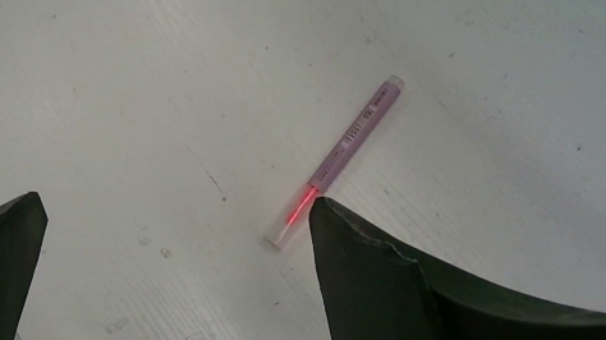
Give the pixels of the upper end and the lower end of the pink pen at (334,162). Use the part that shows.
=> (398,78) and (273,242)
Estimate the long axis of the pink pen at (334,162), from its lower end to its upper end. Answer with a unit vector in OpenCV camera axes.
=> [0.60, -0.80, 0.08]
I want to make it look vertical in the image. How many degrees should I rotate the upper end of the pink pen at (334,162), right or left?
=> Turn it left by 37°
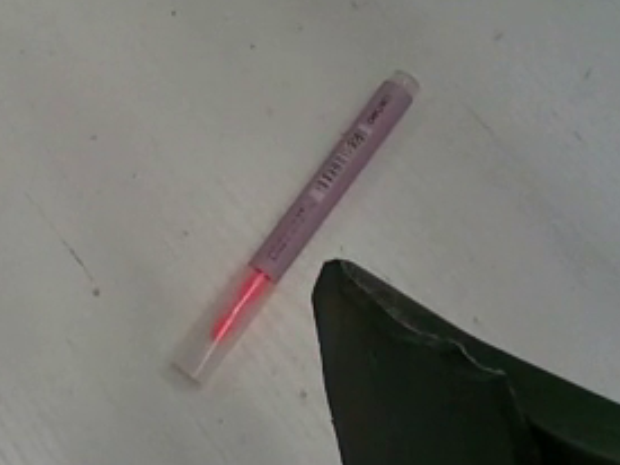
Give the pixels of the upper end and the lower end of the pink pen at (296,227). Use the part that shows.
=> (409,75) and (186,374)
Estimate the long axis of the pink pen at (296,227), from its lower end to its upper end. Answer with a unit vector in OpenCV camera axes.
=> [0.58, -0.79, 0.18]
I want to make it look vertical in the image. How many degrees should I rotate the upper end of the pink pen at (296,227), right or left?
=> Turn it left by 37°
